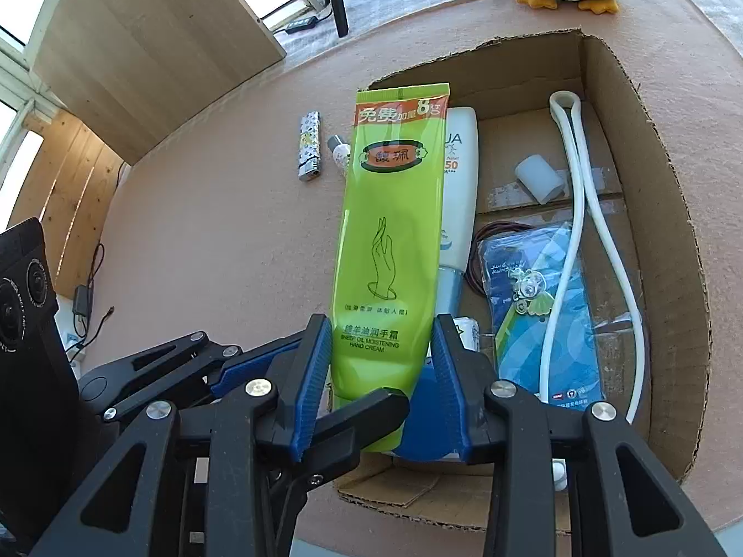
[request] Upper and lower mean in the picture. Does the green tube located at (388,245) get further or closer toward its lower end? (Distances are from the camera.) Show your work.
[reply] Ends: lower (374,412); upper (401,79)
Axis, upper to lower (right, down, forward): (-0.09, 0.99, -0.15)
Result: Closer.
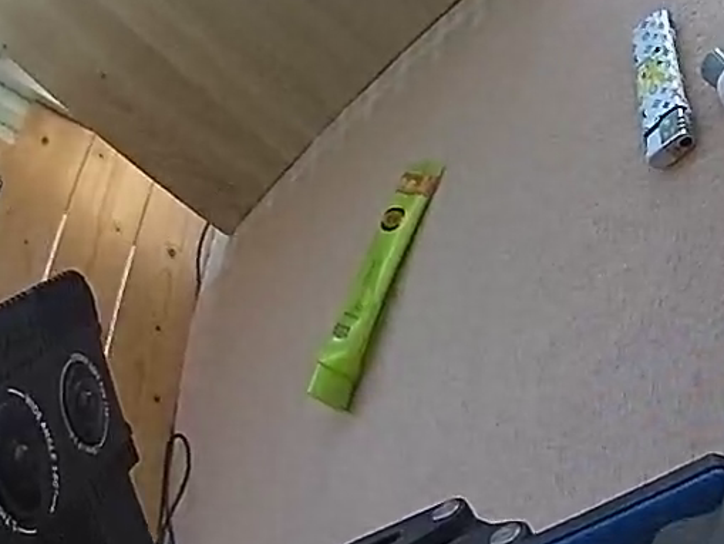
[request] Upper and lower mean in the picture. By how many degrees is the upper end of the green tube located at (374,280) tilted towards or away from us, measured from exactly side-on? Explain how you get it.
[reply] Ends: upper (429,159); lower (326,404)
Axis, lower to upper (right, down, forward): (0.42, -0.90, 0.10)
Result: Away from us by 6°.
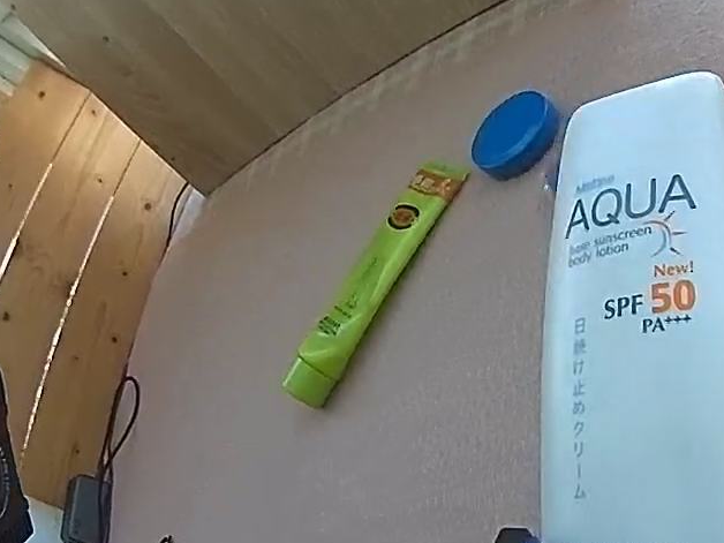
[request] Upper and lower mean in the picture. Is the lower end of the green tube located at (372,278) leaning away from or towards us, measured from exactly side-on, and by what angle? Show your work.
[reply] Ends: lower (300,401); upper (451,160)
Axis, upper to lower (right, down, forward): (-0.54, 0.84, -0.11)
Result: Towards us by 6°.
